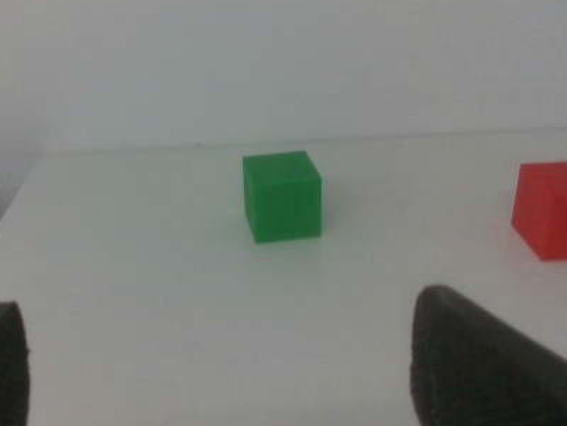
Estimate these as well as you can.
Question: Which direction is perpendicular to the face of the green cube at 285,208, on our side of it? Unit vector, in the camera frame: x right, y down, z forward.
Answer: (0.22, 0.49, -0.85)

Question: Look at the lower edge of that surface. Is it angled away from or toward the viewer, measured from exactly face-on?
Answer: away

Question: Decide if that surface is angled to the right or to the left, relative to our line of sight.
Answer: right

